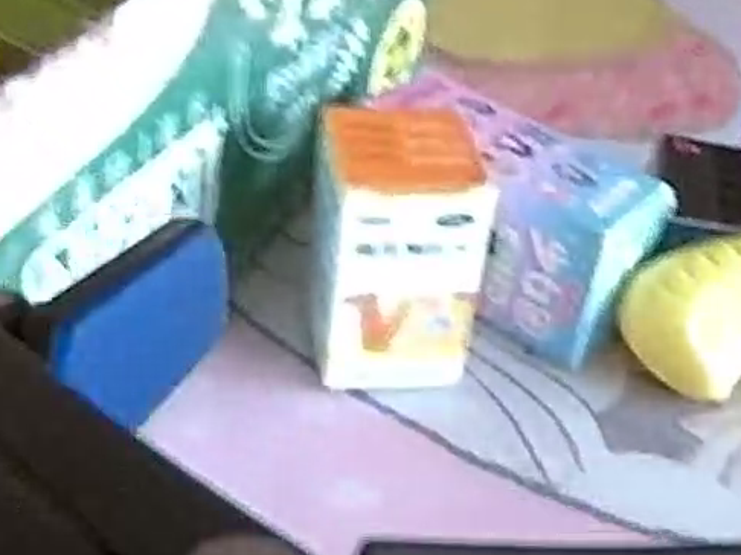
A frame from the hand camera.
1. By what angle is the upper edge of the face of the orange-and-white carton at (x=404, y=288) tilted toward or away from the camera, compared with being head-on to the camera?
43° toward the camera.
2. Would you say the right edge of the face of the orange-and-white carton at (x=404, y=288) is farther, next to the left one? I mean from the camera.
Yep.
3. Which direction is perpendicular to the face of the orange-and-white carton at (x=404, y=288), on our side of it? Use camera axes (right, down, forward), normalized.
(0.17, 0.67, -0.73)
